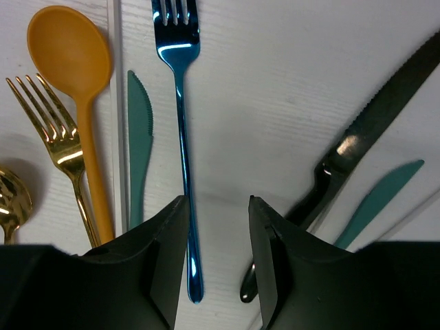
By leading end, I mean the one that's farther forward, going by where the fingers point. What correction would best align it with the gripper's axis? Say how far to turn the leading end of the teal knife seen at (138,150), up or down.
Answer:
turn it down by 57°
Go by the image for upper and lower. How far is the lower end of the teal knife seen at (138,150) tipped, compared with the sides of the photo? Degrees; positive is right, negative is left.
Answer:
-1
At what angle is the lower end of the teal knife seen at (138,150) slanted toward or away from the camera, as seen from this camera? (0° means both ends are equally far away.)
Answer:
away by 15°
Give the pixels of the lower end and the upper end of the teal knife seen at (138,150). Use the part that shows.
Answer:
(137,228) and (140,71)
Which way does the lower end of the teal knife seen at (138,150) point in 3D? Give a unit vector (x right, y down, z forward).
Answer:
[-0.10, 0.96, 0.28]
